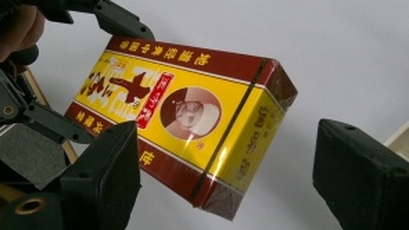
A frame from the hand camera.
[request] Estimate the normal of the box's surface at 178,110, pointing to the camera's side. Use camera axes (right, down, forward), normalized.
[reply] (-0.54, -0.38, -0.75)
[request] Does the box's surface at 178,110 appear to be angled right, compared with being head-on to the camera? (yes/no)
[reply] No
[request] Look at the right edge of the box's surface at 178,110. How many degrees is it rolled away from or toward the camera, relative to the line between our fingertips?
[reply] 33° toward
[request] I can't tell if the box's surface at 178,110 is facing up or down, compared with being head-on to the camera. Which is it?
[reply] Up
